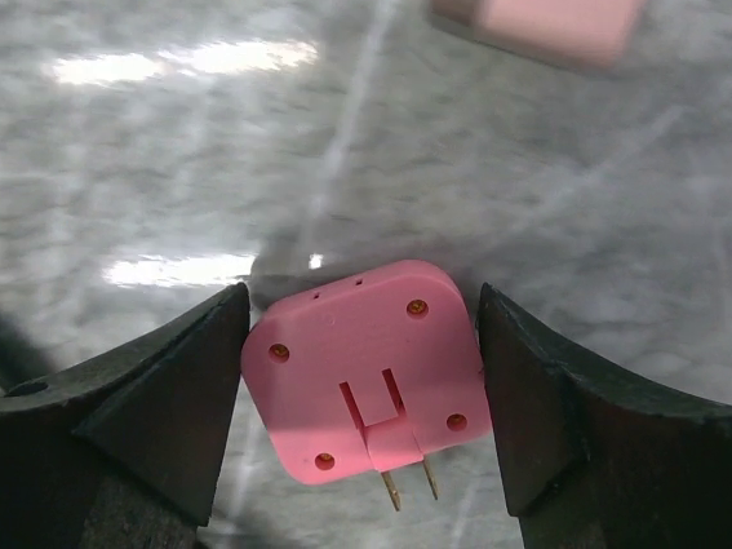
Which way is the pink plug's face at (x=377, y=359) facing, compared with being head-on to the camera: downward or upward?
down
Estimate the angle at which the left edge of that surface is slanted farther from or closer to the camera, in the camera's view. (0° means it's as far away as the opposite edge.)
3° farther
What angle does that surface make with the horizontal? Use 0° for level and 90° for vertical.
2°
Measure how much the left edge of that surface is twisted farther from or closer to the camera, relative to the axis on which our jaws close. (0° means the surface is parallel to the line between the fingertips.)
1° farther
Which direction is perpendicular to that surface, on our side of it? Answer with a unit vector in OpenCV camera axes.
(-0.06, 0.34, -0.94)
